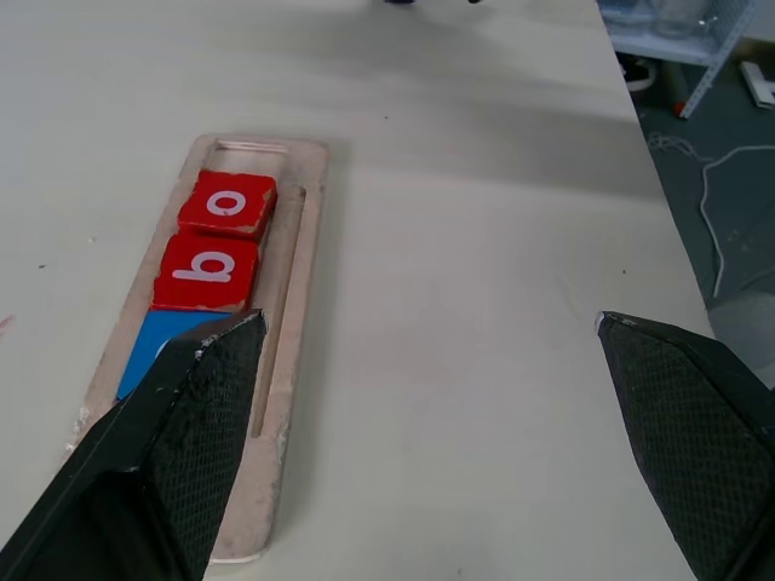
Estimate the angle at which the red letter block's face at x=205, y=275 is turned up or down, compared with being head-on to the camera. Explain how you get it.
Normal (right, down, forward): (0.16, -0.58, -0.80)
Result: 37 deg up

